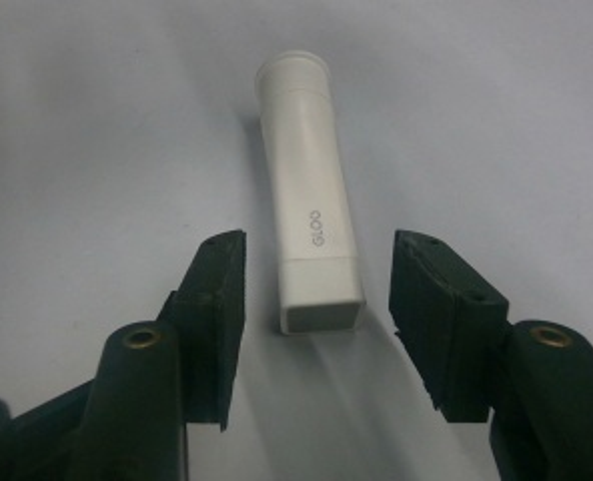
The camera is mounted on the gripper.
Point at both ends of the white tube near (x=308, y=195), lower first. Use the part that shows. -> (x=329, y=331) and (x=286, y=52)
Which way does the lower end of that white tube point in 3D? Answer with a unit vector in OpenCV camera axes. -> (0.11, 0.87, -0.49)
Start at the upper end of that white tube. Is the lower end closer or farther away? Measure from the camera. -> Closer
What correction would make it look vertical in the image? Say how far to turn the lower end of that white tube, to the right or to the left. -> Turn it to the left by 9°
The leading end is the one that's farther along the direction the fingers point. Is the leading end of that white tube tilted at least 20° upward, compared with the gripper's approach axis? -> Yep
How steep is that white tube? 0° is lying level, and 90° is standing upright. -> 5°
